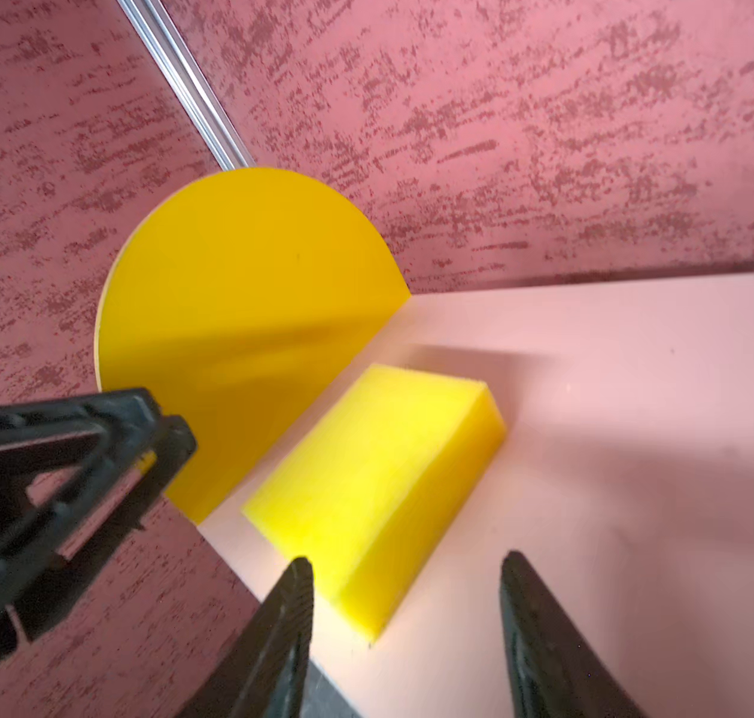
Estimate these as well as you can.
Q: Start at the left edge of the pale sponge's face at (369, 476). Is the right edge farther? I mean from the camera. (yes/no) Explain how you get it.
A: Normal (right, down, forward): [-0.47, -0.74, -0.48]
Result: no
